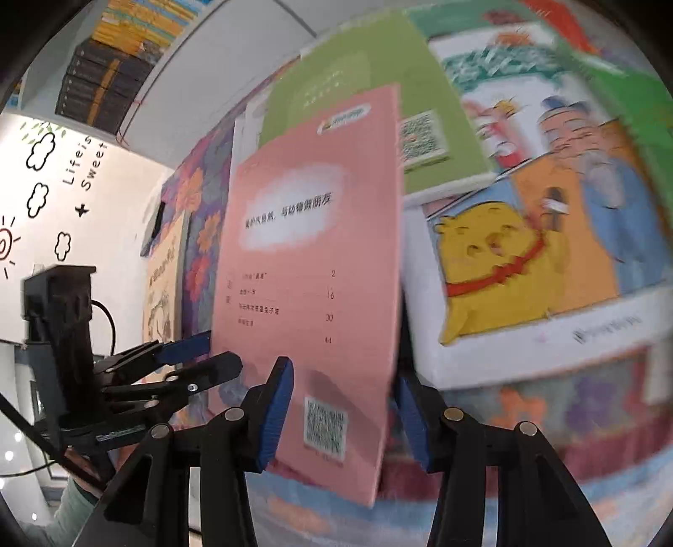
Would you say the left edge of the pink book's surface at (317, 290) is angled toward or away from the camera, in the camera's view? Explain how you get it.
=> Normal (right, down, forward): x=-0.63, y=-0.14, z=-0.77
Result: away
